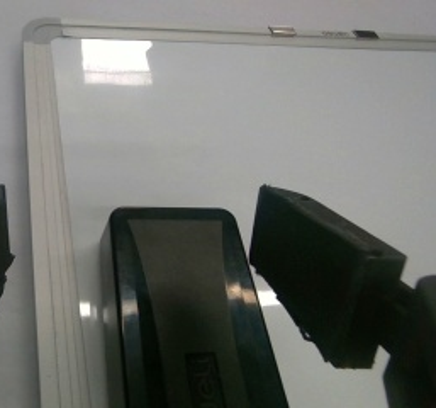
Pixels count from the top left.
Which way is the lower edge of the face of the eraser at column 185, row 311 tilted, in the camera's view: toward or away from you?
Toward
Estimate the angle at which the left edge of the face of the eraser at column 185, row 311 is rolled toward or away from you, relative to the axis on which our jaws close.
6° toward
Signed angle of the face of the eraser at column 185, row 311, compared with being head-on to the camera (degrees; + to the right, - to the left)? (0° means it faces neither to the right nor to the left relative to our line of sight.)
19
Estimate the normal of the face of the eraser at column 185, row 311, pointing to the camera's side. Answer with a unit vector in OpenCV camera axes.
(0.37, -0.53, -0.76)
